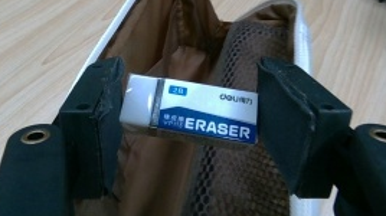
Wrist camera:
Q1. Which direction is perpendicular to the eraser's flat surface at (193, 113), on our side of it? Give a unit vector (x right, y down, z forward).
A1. x=0.10, y=-0.36, z=-0.93

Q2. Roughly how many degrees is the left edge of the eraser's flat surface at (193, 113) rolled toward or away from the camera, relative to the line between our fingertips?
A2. Toward by 2 degrees.

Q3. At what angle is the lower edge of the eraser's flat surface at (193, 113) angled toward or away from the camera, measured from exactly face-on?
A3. Toward by 20 degrees.

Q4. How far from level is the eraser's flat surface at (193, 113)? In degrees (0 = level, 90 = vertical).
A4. 13 degrees.

